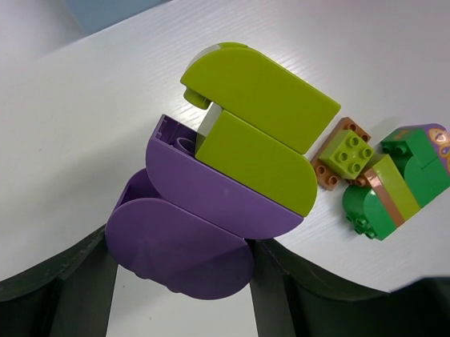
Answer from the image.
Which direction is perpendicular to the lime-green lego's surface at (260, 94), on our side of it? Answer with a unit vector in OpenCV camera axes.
[0.02, 0.40, -0.92]
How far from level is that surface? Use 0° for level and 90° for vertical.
23 degrees.
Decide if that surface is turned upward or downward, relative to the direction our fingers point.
Upward.
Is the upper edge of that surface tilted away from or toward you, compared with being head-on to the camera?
Toward me.
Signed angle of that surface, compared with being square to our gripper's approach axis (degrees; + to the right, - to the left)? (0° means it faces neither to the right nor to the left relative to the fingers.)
-4
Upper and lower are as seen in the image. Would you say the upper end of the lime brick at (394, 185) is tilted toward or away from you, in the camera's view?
Toward me.
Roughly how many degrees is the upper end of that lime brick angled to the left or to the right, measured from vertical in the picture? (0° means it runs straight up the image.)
31 degrees to the left.
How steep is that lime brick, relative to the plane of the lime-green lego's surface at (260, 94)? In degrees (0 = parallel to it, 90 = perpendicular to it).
9 degrees.
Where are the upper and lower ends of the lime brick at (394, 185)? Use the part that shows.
(376, 154) and (414, 217)
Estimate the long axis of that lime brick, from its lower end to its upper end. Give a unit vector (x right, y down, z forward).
[-0.58, -0.79, -0.19]
